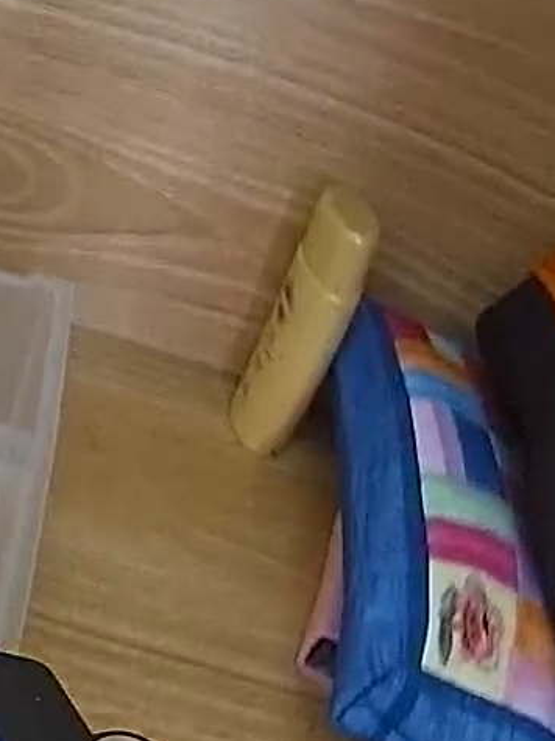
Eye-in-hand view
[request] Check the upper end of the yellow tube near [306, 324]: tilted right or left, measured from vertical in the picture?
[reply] Right
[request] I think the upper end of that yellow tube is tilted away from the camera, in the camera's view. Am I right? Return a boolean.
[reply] False
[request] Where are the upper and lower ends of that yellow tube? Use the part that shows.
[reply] [356, 194] and [247, 451]
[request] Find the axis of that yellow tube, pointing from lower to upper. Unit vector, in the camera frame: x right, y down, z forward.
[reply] (0.39, -0.79, -0.48)
